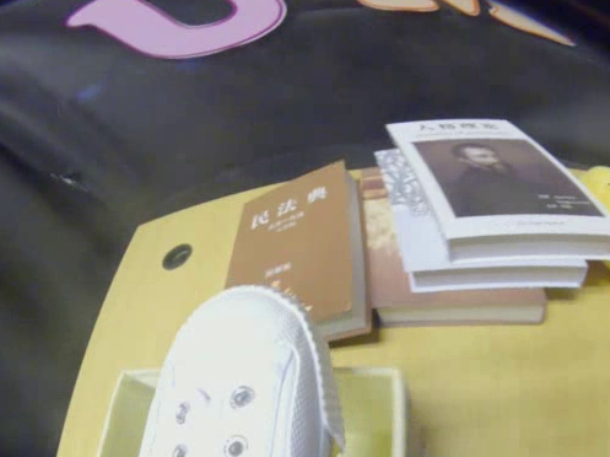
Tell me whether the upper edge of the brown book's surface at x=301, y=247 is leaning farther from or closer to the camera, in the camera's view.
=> farther
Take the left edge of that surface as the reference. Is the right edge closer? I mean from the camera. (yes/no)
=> yes
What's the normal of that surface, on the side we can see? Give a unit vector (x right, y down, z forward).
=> (-0.56, -0.65, -0.52)
